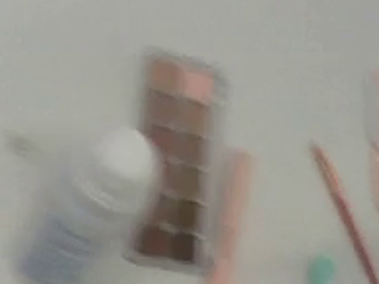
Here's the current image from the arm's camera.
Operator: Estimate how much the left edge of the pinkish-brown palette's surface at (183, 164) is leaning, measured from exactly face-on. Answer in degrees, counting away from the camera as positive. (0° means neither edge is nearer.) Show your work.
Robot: Normal (right, down, forward): [0.39, -0.38, -0.84]
Result: -24
